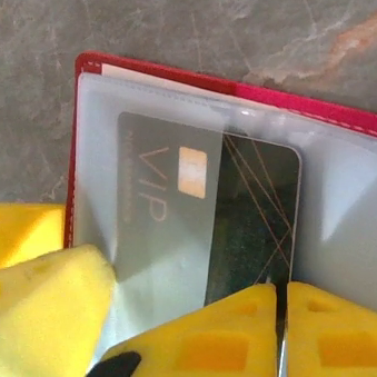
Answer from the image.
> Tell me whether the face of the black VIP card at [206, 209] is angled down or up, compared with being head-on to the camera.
down
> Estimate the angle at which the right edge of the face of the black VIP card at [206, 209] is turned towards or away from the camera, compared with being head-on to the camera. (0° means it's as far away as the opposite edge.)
43° towards
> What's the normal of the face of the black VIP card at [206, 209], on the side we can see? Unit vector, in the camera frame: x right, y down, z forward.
x=-0.70, y=0.17, z=-0.70
